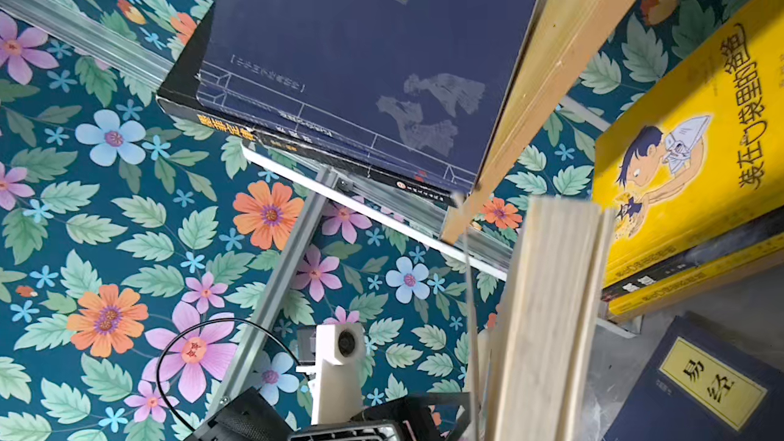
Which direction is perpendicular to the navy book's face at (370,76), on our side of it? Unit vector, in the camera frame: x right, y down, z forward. [-0.24, -0.11, -0.96]
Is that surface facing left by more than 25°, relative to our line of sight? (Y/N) N
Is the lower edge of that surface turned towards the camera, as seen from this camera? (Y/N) Y
